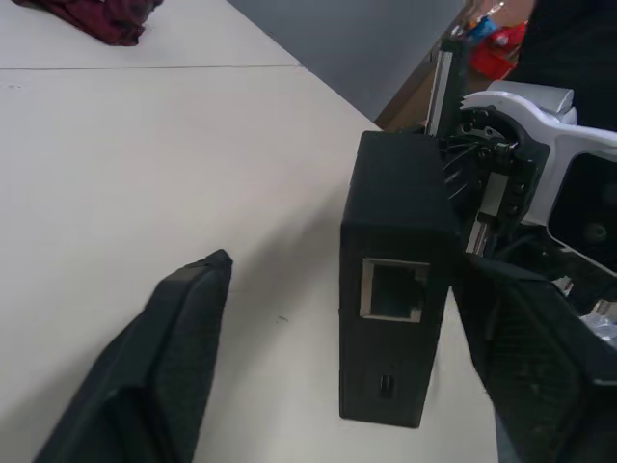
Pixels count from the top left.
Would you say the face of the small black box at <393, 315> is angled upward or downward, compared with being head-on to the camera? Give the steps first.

Normal (right, down, forward): (-0.15, 0.45, -0.88)
Result: down

